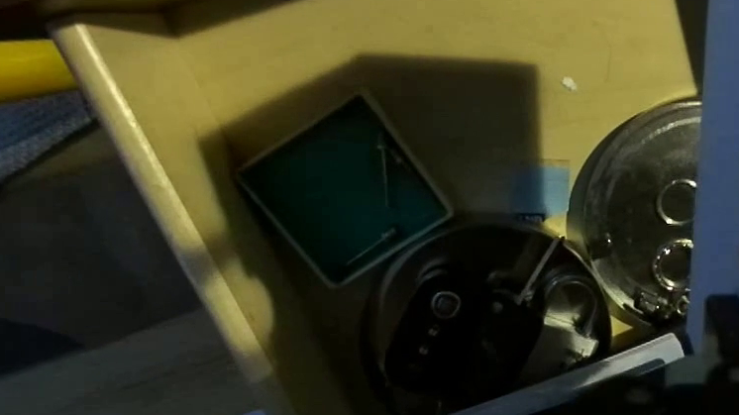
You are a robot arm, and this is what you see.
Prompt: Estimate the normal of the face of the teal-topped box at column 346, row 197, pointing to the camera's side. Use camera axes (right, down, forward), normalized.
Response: x=-0.11, y=0.22, z=-0.97

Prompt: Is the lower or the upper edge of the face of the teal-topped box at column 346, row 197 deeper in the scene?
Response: Lower

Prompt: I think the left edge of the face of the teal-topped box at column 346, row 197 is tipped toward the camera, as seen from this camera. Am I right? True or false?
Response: False

